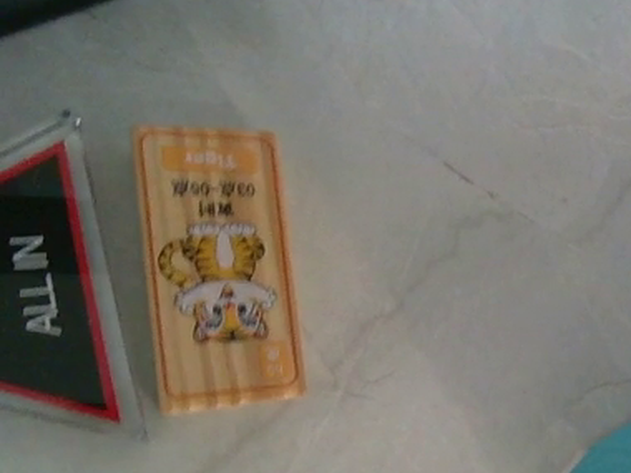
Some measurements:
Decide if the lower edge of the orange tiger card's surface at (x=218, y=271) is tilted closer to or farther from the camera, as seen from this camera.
closer

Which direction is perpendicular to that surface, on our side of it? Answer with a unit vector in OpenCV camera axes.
x=0.23, y=-0.26, z=-0.94

